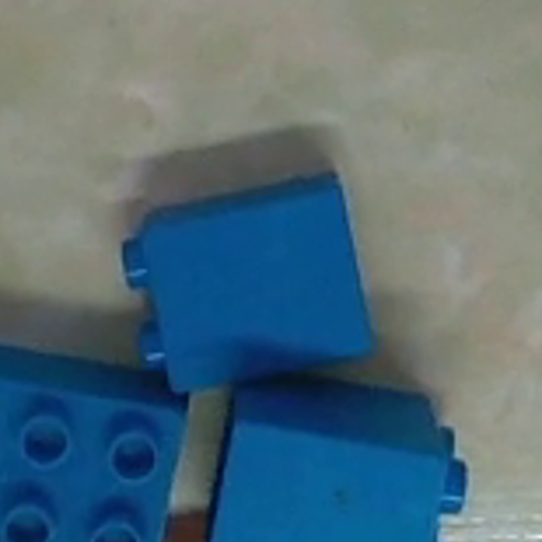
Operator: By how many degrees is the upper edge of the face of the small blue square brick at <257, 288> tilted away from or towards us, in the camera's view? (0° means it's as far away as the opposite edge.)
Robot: Towards by 14 degrees
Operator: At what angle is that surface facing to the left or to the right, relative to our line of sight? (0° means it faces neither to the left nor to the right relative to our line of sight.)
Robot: 0 degrees
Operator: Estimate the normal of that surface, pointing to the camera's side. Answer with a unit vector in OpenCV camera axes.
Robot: (0.01, 0.24, -0.97)
